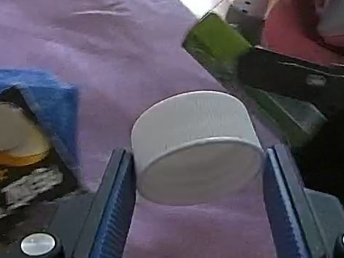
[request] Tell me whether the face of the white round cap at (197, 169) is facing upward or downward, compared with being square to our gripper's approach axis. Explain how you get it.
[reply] Normal (right, down, forward): x=0.13, y=0.72, z=-0.69
Fingers: x=0.05, y=-0.42, z=0.91
Result: downward
